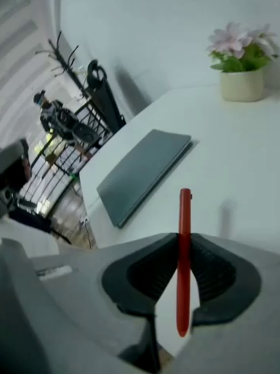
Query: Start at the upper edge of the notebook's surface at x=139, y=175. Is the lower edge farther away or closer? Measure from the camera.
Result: Closer
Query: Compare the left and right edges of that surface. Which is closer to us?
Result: Right
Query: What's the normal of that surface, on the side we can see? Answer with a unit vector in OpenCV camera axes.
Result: [-0.60, -0.48, -0.64]
